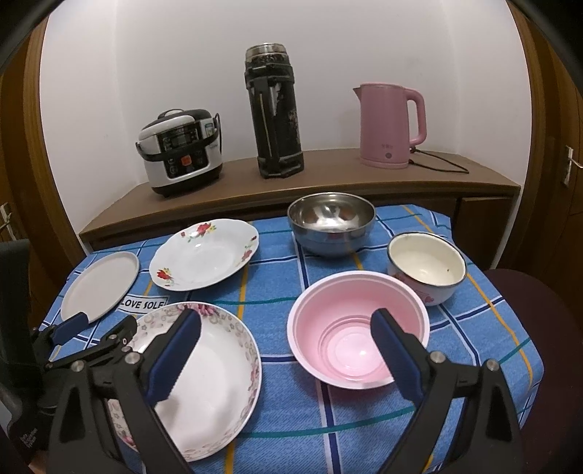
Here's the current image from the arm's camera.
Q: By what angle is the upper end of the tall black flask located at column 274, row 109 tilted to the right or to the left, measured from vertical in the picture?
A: To the left by 5°
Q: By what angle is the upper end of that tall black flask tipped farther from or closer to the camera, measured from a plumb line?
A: Farther from the camera by 1°
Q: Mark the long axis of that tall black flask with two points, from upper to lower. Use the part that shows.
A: column 268, row 42 and column 280, row 178
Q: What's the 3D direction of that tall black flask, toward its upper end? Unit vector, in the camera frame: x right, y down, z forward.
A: (-0.06, -0.86, -0.51)
